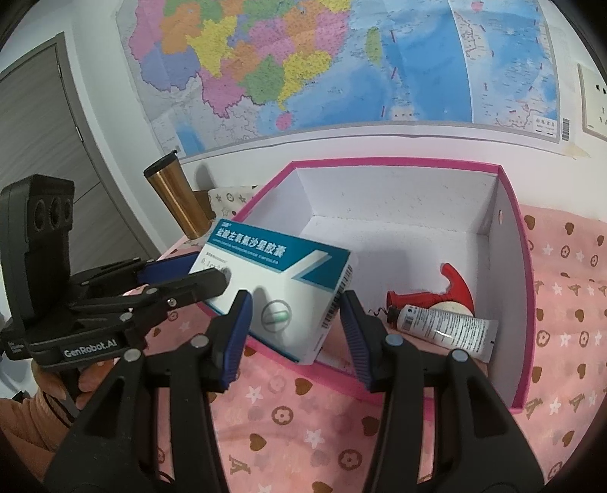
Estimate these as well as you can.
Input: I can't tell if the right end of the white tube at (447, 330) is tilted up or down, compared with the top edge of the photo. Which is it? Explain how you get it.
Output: Ends: right (495, 343); left (398, 315)
Result: Down
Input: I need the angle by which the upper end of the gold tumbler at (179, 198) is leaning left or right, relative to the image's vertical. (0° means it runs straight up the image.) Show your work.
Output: Ends: upper (158, 159); lower (201, 236)
Result: 29 degrees left
